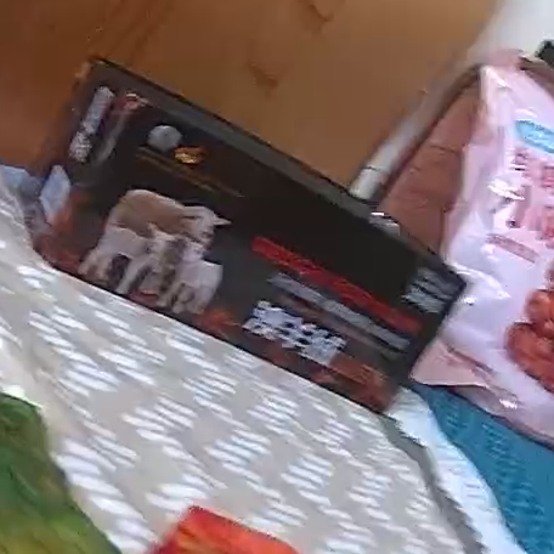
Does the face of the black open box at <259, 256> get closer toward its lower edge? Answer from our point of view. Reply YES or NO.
NO

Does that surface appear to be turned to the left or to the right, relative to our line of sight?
To the right.

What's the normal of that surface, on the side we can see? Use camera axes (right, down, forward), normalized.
x=0.29, y=0.38, z=-0.88

